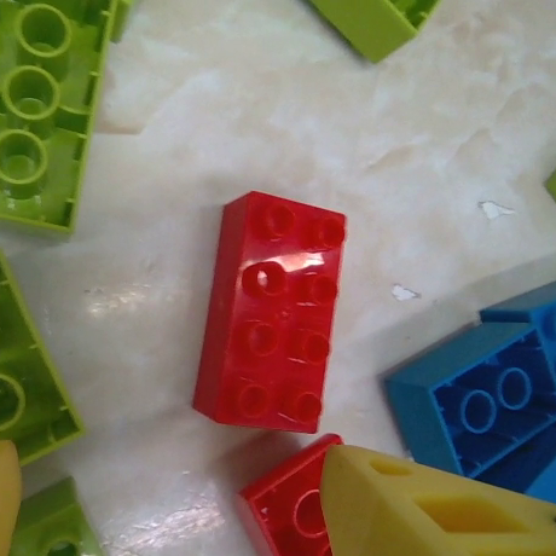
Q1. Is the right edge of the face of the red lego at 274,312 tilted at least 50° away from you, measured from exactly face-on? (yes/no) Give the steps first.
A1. Normal (right, down, forward): x=0.44, y=-0.08, z=-0.89
Result: no

